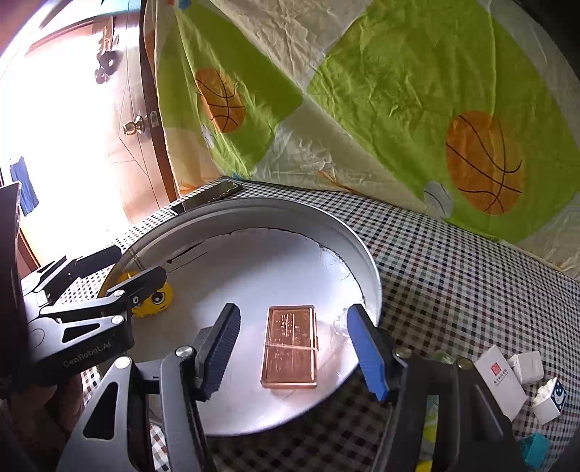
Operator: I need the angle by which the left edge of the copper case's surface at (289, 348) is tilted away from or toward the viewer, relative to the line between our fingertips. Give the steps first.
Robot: Normal (right, down, forward): (-0.08, -0.81, -0.58)
Line between the fingertips: (1.00, 0.00, -0.01)
Result: away from the viewer by 4°
